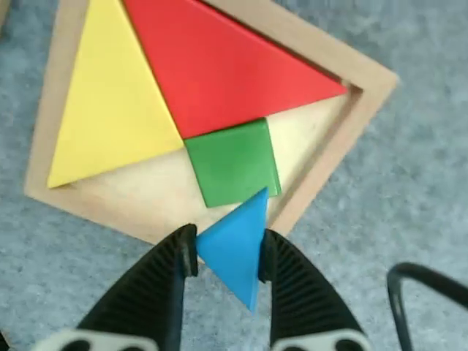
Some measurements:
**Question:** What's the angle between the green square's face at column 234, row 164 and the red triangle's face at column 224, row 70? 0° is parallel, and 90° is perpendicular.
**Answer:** 1°

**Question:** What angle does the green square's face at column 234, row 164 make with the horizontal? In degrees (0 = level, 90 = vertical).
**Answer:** 0°

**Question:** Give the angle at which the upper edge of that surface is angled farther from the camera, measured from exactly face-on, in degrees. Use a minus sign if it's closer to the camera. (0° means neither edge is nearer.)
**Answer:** -27

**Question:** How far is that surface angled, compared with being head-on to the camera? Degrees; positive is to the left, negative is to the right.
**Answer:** 4

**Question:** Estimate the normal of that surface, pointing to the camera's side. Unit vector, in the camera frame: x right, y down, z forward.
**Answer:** (-0.07, 0.48, -0.87)

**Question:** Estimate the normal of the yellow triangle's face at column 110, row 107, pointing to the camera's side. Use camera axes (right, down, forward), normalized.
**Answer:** (-0.07, 0.46, -0.89)

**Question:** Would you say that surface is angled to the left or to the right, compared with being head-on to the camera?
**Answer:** Left

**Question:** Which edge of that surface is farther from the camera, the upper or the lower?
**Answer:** Lower

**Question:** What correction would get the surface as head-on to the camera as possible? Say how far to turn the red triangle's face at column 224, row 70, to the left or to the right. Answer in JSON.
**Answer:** {"turn": "right", "degrees": 5}

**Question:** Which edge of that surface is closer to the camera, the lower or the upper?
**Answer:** Upper

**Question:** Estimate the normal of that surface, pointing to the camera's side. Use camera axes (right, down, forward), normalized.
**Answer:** (-0.06, 0.46, -0.88)

